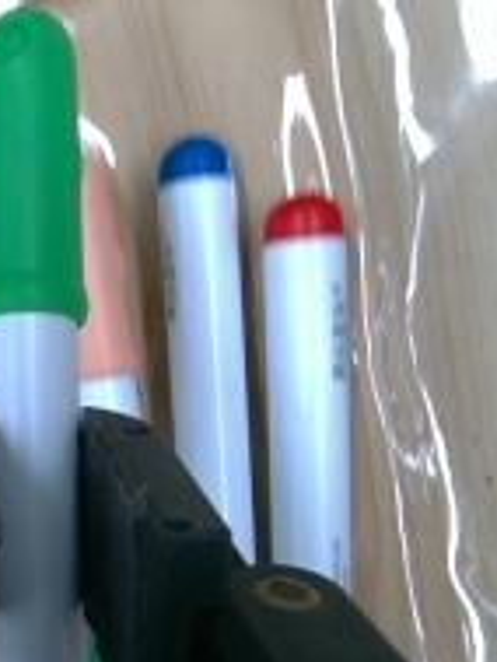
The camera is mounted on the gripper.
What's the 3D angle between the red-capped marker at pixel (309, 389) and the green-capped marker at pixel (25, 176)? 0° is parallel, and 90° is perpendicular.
5°
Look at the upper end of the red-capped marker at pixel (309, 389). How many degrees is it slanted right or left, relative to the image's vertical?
0°
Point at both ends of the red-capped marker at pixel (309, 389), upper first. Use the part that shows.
(307, 191) and (309, 584)
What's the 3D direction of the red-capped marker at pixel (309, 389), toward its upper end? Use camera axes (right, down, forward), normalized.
(-0.02, -1.00, 0.09)
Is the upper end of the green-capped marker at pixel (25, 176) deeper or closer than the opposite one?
deeper
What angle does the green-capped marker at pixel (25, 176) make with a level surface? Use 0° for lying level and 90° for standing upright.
7°
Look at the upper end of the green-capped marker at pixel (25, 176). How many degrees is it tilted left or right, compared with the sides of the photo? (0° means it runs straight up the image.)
3° left
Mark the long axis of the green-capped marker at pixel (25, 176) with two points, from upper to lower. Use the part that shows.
(15, 9) and (34, 326)
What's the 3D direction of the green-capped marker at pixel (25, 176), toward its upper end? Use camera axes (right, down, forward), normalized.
(-0.09, -0.99, 0.15)
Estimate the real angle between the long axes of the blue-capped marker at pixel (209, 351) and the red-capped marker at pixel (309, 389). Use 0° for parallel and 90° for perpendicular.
5°
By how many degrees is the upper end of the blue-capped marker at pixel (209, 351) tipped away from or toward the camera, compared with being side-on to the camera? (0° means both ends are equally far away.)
4° away
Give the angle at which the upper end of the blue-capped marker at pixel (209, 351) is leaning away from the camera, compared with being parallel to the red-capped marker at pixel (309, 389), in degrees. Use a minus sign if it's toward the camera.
0
